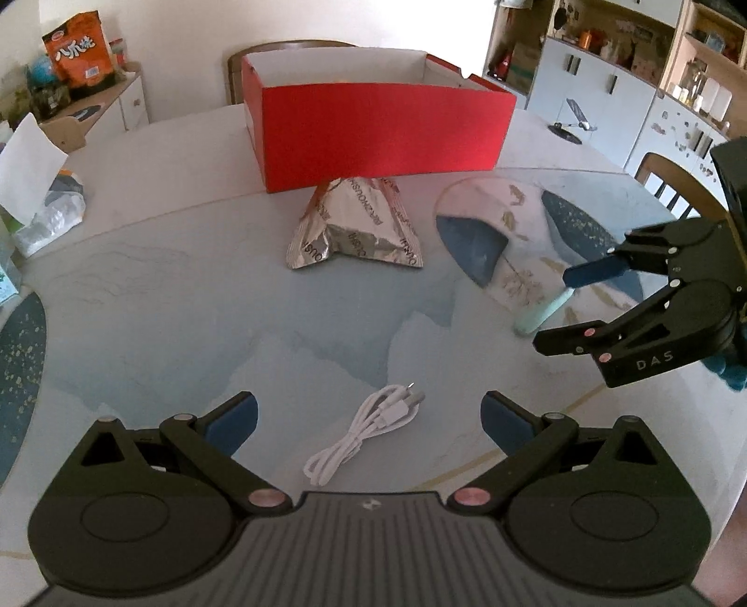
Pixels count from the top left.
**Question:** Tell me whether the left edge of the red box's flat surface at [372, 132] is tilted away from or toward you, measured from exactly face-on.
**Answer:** toward me

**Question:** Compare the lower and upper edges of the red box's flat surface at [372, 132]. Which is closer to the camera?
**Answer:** the upper edge

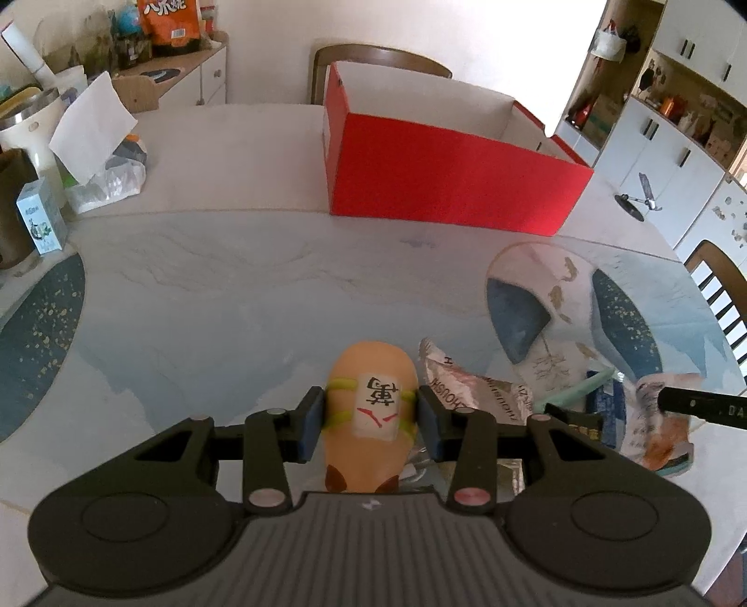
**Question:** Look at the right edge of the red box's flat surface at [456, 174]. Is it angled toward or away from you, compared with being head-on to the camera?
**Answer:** away from me

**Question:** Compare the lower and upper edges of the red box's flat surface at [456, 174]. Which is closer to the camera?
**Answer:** the upper edge

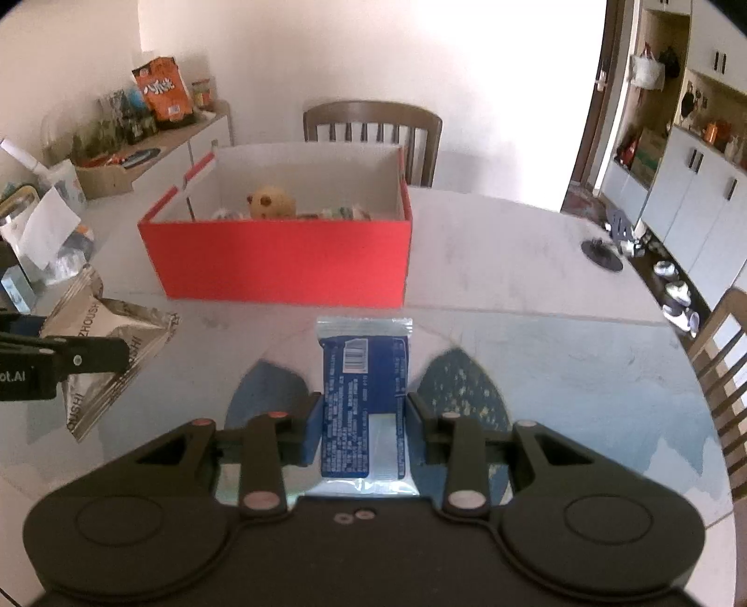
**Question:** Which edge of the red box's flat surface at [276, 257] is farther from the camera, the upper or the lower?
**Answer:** the lower edge

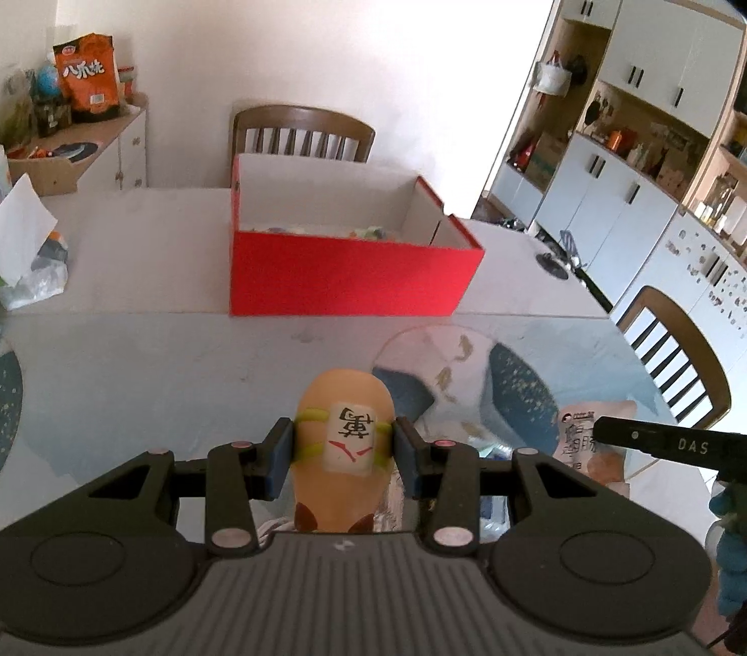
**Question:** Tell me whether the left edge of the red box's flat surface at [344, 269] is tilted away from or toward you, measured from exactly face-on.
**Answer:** toward me

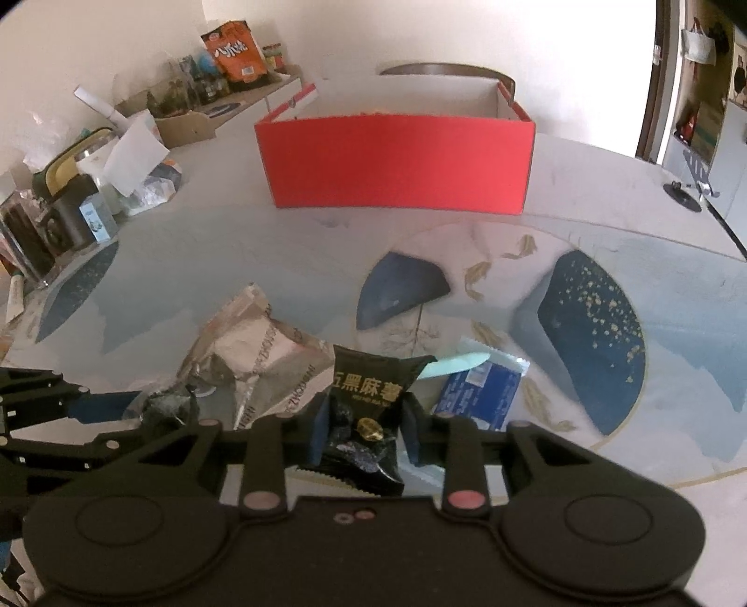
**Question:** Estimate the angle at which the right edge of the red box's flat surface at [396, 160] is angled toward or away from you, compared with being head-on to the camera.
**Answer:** 7 degrees toward me

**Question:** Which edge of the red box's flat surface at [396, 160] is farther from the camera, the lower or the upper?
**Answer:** the lower edge

